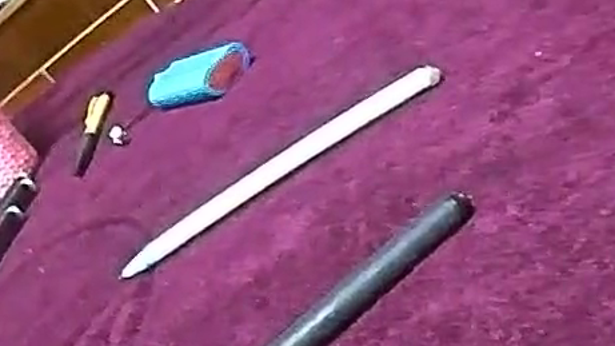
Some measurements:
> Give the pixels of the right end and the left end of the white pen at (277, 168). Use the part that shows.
(439, 68) and (121, 276)
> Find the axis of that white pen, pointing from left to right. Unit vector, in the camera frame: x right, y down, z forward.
[0.83, -0.53, -0.20]
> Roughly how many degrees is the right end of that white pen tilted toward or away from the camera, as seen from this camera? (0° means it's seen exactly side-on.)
Toward by 14°
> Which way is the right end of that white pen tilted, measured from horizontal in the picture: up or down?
Up
